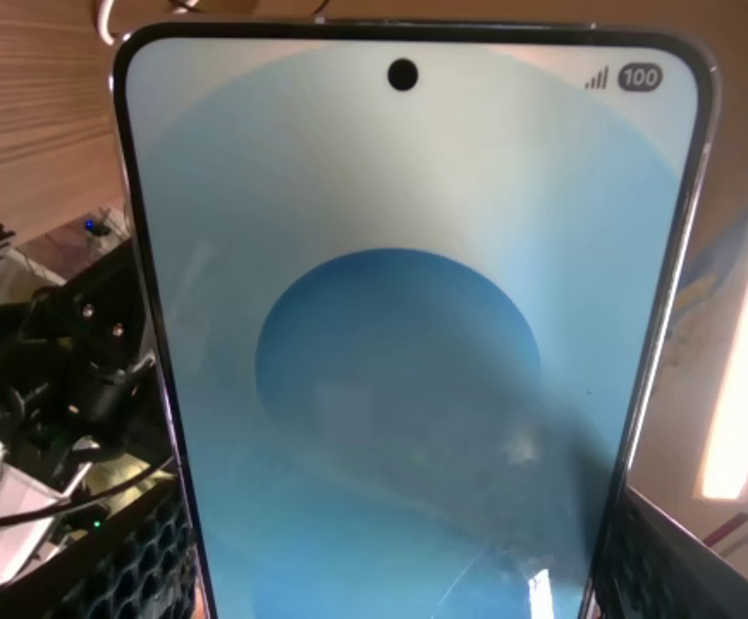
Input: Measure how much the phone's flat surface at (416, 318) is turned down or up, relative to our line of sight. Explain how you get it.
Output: Normal (right, down, forward): (-0.09, 0.41, -0.91)
Result: 25° down.
